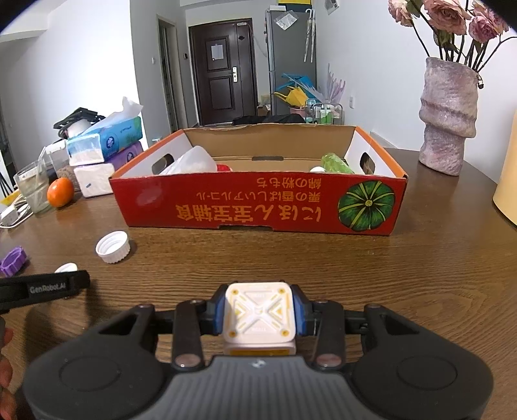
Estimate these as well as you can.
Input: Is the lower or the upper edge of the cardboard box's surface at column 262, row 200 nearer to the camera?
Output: Upper.
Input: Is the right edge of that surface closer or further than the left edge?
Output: Closer.
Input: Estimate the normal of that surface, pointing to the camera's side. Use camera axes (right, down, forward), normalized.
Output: [-0.13, 0.57, -0.81]
